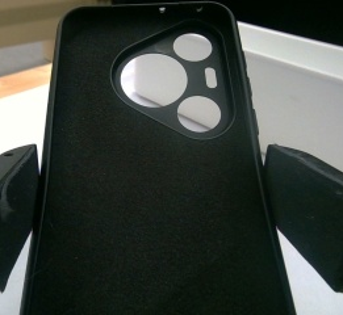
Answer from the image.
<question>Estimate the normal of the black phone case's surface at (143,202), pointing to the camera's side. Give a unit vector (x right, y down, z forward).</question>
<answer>(0.17, -0.42, -0.89)</answer>
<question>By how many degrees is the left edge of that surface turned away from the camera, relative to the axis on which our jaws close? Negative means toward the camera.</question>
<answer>-1</answer>
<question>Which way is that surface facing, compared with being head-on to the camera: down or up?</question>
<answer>Up</answer>
